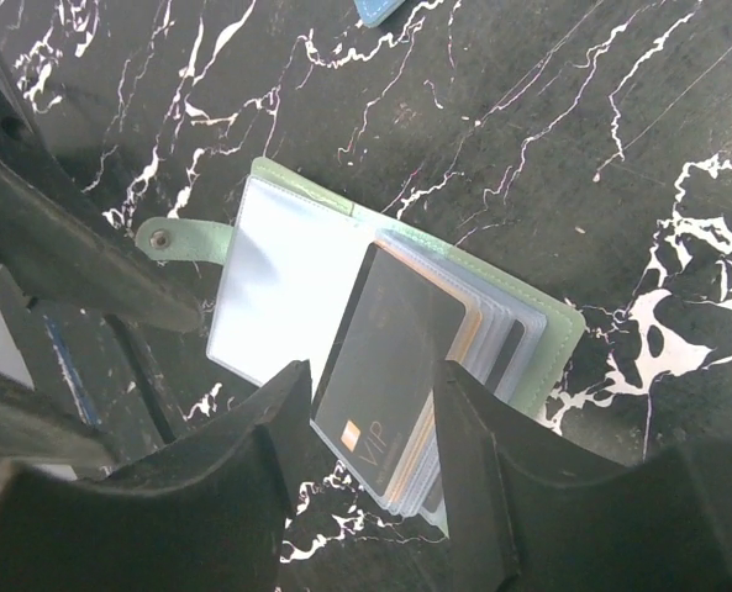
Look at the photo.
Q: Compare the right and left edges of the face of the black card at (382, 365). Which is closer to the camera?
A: Right.
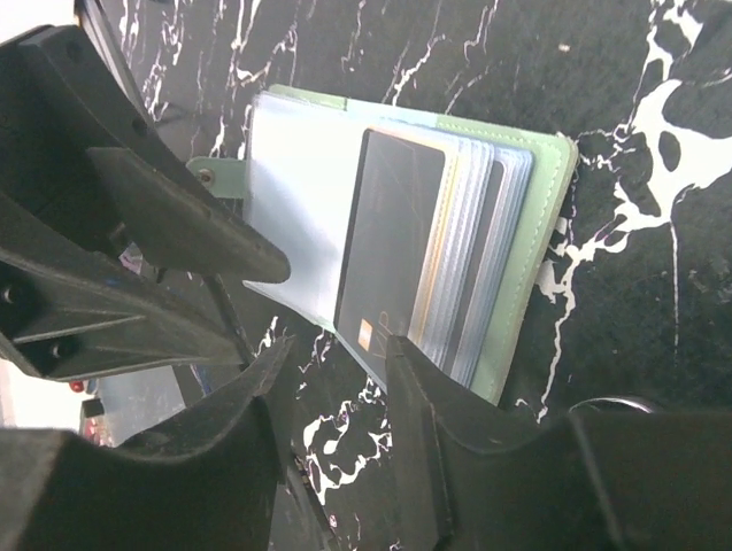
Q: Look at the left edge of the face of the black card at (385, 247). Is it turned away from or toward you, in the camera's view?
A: Away.
